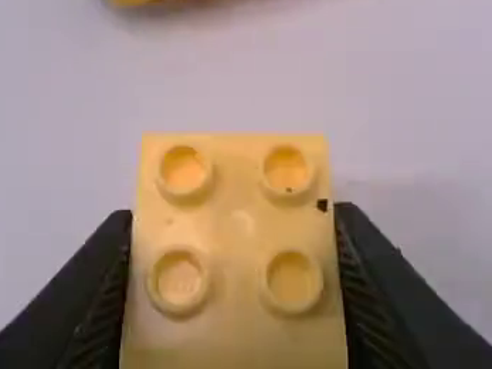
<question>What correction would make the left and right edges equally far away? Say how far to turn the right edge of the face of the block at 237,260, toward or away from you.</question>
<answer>0 degrees</answer>
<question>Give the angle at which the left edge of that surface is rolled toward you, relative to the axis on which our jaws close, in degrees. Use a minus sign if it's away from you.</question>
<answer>1</answer>
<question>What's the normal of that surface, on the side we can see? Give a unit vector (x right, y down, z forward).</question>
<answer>[0.02, -0.24, -0.97]</answer>
